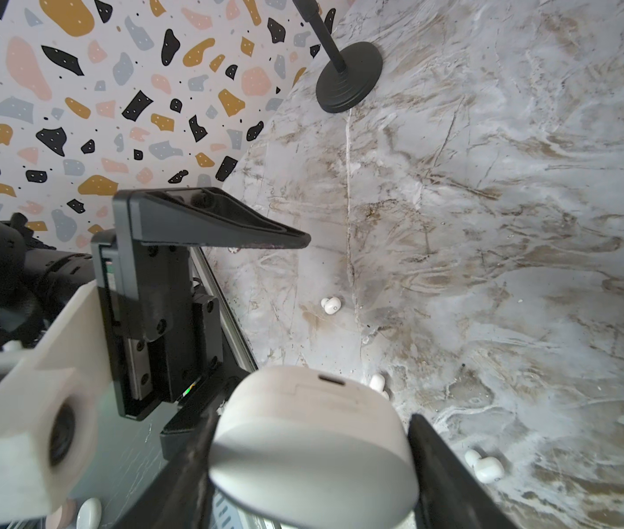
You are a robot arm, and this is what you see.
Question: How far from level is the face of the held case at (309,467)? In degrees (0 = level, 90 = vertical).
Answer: 47 deg

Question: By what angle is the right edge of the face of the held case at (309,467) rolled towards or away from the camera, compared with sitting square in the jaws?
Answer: 6 deg towards

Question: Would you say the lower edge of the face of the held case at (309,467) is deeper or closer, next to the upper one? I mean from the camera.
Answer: deeper

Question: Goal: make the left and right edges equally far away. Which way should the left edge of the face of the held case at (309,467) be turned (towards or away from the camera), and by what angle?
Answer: turn it 8 deg towards the camera

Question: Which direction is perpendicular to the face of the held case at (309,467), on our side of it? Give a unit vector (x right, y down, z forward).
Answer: x=-0.09, y=0.30, z=-0.95

